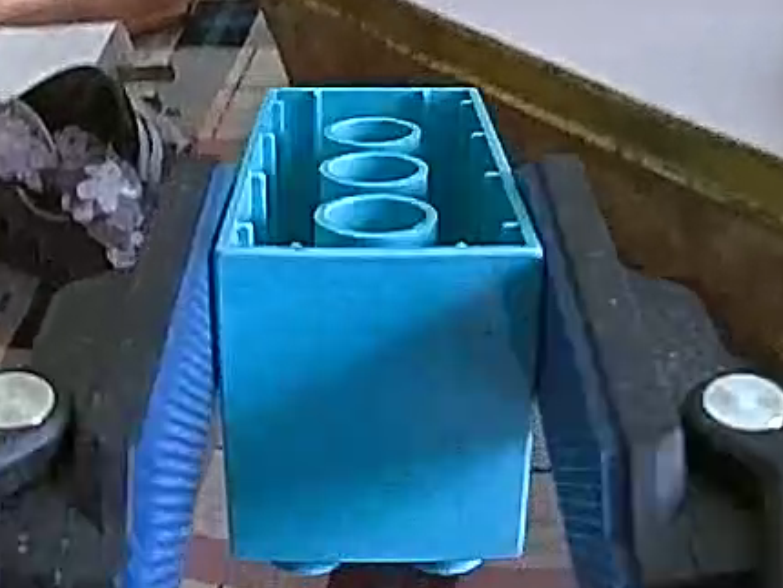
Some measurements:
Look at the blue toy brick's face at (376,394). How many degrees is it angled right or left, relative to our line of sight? Right by 3 degrees
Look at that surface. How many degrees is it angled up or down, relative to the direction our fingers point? Up by 7 degrees
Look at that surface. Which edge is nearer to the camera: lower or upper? Upper
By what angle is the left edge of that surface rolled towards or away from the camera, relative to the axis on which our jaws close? Towards by 2 degrees
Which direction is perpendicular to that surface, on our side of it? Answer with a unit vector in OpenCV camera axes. x=0.06, y=0.46, z=-0.88
